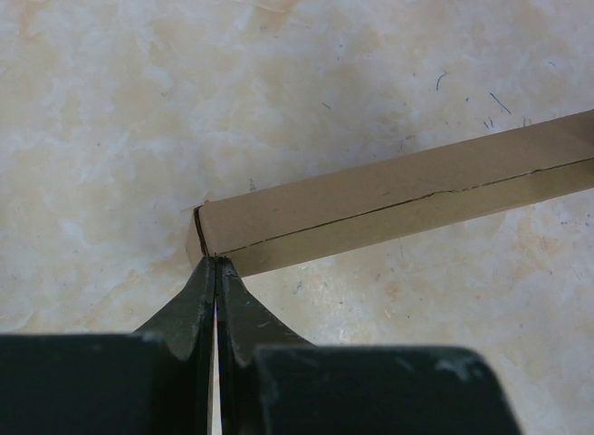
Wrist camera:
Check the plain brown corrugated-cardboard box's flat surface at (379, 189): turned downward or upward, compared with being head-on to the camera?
Upward
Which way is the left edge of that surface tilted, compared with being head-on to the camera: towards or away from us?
Towards us
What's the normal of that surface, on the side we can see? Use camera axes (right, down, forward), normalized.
[0.10, -0.65, -0.76]
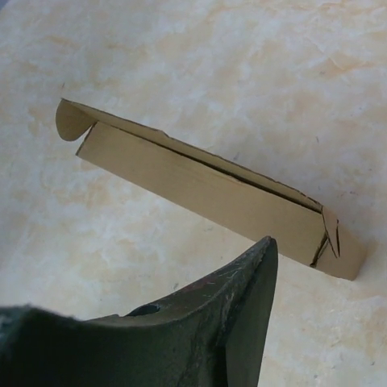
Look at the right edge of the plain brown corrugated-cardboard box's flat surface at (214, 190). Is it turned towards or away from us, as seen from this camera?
Towards us
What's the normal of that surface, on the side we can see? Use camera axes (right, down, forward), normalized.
[-0.61, -0.13, -0.78]
